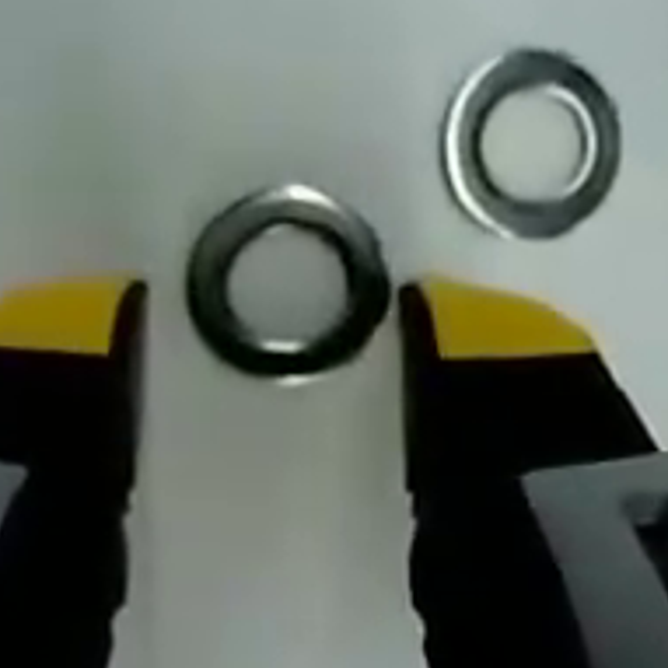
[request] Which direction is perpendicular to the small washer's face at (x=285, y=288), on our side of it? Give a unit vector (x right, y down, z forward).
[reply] x=0.09, y=0.19, z=-0.98
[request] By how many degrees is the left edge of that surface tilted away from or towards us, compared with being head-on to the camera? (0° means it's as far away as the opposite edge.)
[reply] Towards us by 2°
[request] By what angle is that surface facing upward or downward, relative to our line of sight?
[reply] Downward by 8°
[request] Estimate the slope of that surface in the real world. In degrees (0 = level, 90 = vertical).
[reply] 1°
